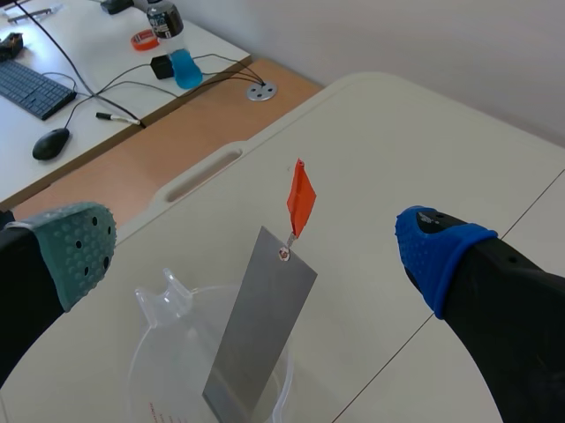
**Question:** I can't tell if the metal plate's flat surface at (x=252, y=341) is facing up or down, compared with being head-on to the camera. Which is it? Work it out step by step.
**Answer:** Normal (right, down, forward): (-0.68, 0.09, -0.73)
Result: down

